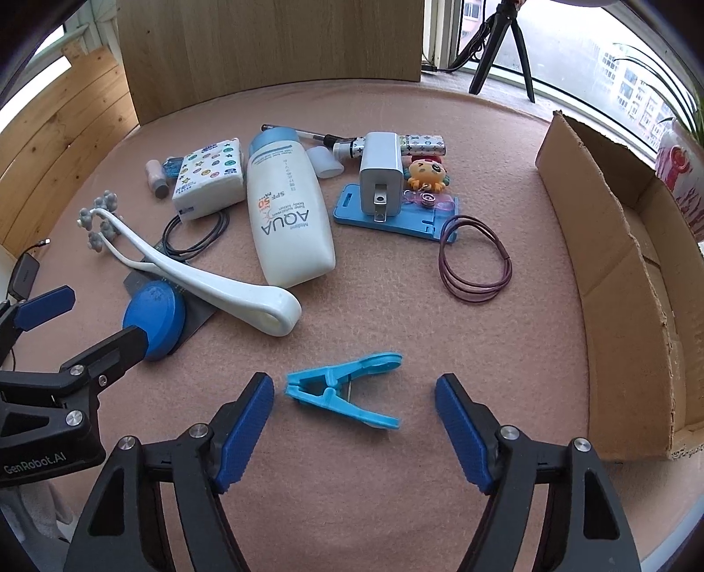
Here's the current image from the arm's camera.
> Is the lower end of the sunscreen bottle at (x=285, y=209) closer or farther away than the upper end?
Closer
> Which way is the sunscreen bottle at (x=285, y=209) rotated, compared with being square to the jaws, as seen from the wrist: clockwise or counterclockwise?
Counterclockwise
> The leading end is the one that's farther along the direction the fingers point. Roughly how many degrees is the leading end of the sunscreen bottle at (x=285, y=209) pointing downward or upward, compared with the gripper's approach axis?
Upward by 55 degrees
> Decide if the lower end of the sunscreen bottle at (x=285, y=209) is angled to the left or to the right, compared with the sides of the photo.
To the right
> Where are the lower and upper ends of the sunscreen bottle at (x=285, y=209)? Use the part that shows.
(x=301, y=284) and (x=272, y=134)
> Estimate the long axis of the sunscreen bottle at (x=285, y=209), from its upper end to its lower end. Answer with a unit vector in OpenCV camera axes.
(0.28, 0.88, -0.40)
